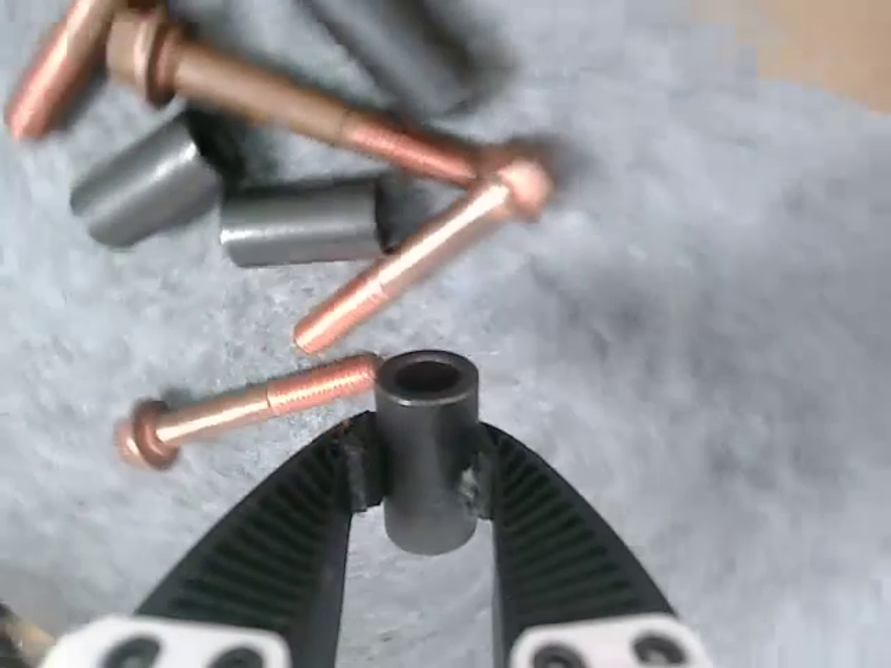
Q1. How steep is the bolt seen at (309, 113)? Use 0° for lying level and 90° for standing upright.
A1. 6°.

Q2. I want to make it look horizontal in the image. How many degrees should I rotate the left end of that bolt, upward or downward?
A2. Turn it 20° down.

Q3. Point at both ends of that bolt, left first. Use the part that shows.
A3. (108, 40) and (477, 175)

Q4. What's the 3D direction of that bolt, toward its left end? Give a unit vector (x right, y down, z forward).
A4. (-0.94, -0.29, -0.19)

